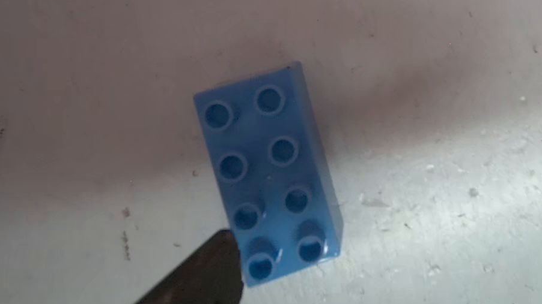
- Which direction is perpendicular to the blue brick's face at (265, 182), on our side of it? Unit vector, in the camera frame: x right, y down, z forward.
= (-0.23, 0.30, -0.93)
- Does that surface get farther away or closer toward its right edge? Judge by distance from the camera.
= closer
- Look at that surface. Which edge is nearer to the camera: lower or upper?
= the upper edge
